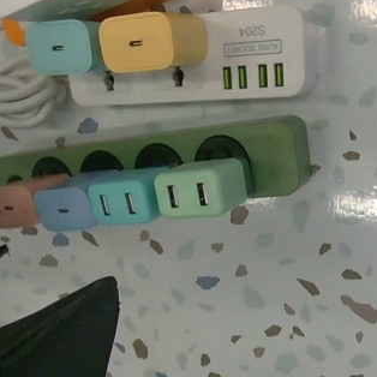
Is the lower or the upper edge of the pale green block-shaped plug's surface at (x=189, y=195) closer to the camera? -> Upper
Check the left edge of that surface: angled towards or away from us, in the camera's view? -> Away
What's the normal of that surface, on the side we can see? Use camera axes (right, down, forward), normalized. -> [-0.45, 0.31, -0.84]
